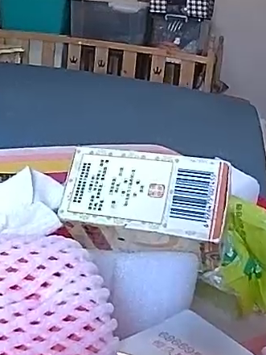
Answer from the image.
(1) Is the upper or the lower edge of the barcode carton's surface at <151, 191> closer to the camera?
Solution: the lower edge
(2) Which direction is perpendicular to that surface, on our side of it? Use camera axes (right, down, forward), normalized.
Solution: (-0.16, -0.47, -0.87)
